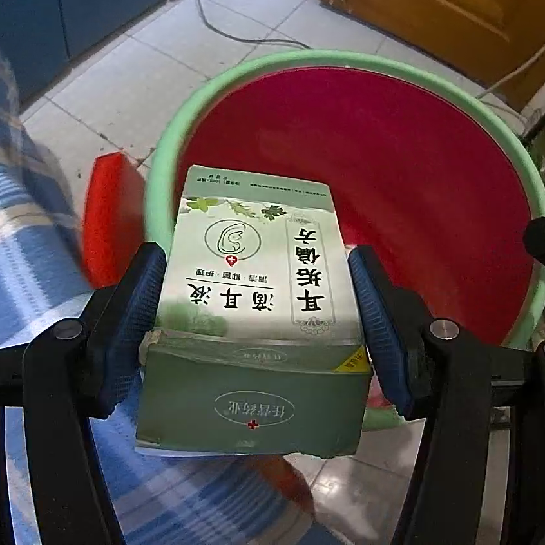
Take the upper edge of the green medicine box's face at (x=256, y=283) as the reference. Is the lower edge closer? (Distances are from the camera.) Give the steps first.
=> Normal (right, down, forward): (0.13, -0.60, -0.79)
Result: yes
